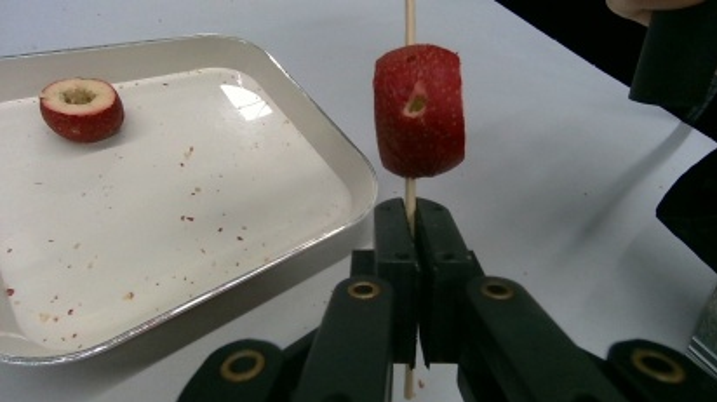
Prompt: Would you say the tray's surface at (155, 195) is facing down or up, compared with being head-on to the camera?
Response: up

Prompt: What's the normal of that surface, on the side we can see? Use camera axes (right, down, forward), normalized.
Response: x=0.23, y=-0.62, z=-0.75

